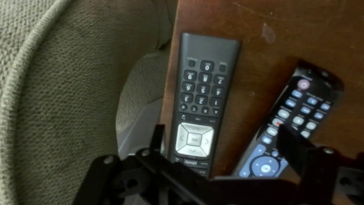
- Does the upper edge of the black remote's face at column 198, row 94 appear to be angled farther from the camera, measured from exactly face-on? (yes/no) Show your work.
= Normal (right, down, forward): x=-0.04, y=0.32, z=-0.95
Result: No
